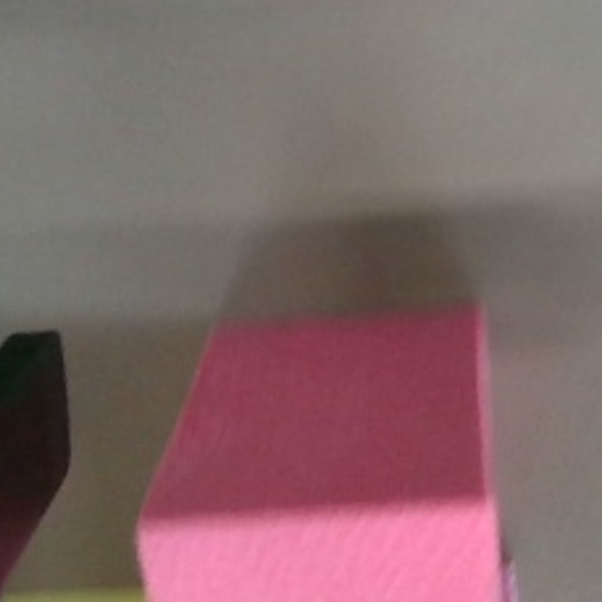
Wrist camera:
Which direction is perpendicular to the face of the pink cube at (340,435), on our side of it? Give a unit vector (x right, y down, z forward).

x=-0.12, y=-0.91, z=-0.39

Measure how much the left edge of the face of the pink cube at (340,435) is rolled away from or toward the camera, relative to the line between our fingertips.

Away from the camera by 4°

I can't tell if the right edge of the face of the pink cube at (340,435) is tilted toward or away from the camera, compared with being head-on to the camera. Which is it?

Toward the camera

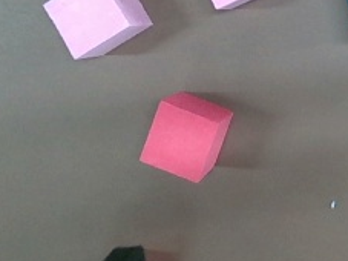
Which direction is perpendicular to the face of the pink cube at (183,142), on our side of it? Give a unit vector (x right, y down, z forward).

x=-0.34, y=0.20, z=-0.92

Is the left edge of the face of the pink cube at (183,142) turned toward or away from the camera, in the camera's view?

Away from the camera

